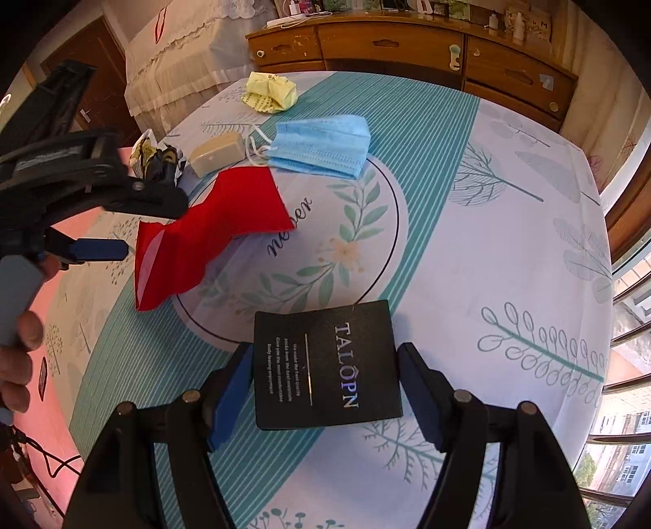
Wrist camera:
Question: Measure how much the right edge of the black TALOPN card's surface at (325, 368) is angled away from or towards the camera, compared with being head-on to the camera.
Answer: Towards by 4°.

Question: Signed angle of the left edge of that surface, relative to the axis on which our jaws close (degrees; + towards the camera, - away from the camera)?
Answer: -4

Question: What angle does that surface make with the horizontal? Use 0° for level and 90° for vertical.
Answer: 8°.

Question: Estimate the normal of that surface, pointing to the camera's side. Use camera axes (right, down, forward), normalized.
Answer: (-0.07, -0.51, -0.86)

